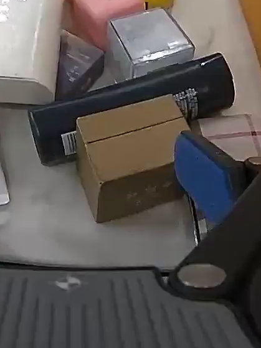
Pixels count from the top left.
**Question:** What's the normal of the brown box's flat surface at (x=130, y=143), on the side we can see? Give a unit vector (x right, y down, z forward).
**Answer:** [0.09, -0.44, -0.90]

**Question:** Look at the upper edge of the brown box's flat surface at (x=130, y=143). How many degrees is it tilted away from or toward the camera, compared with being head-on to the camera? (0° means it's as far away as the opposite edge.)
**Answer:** 30 degrees away from the camera

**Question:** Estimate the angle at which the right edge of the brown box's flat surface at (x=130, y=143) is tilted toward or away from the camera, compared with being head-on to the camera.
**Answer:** 6 degrees away from the camera

